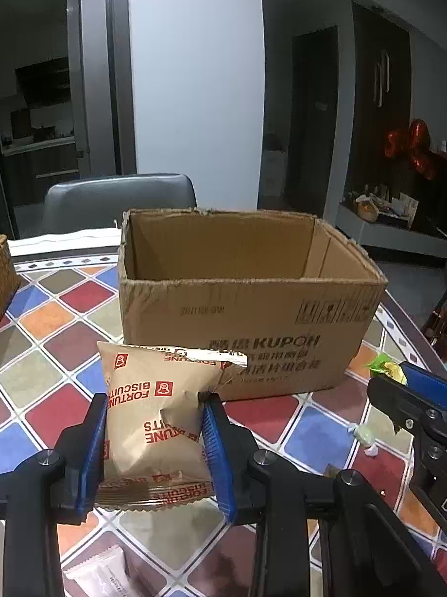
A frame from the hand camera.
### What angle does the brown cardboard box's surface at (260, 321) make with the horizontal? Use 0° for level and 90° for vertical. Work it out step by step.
Normal (right, down, forward): x=0.20, y=0.60, z=-0.77
Up: x=0.11, y=-0.81, z=-0.57
Result: 89°.

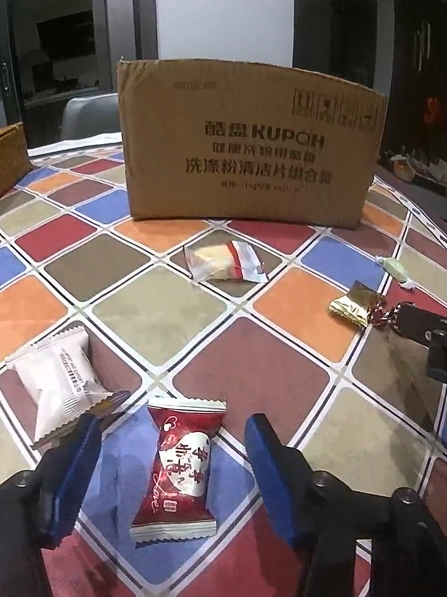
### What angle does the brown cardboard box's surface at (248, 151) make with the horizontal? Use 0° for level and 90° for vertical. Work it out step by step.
Normal (right, down, forward): x=0.10, y=0.69, z=-0.71
Up: x=0.09, y=-0.74, z=-0.67
Result: 89°.

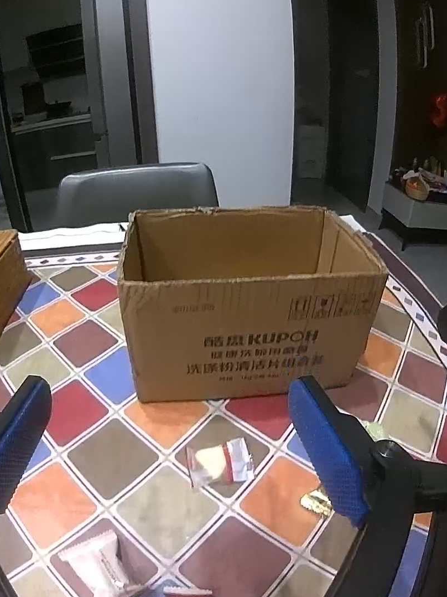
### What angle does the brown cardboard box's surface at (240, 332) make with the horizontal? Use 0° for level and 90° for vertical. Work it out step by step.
Normal (right, down, forward): x=0.11, y=0.61, z=-0.79
Up: x=0.03, y=-0.80, z=-0.59
Result: 89°.

